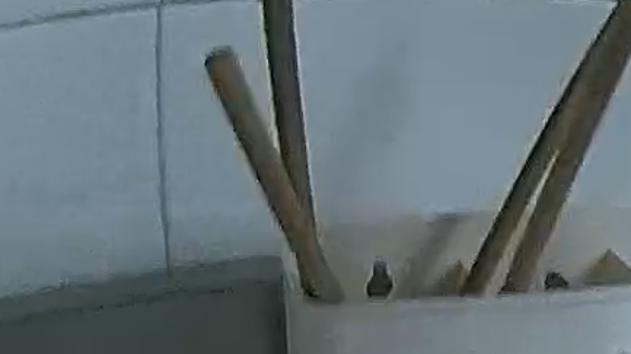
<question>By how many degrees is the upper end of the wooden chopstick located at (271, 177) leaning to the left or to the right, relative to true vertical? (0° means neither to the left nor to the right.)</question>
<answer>to the left by 20 degrees</answer>
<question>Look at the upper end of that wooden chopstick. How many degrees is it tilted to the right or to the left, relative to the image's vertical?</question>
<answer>to the left by 25 degrees</answer>
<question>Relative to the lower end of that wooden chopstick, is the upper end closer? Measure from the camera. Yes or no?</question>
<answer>yes</answer>
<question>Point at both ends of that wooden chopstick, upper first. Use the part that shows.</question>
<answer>(215, 49) and (333, 304)</answer>
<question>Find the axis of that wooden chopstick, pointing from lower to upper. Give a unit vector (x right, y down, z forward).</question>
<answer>(-0.30, -0.68, -0.67)</answer>
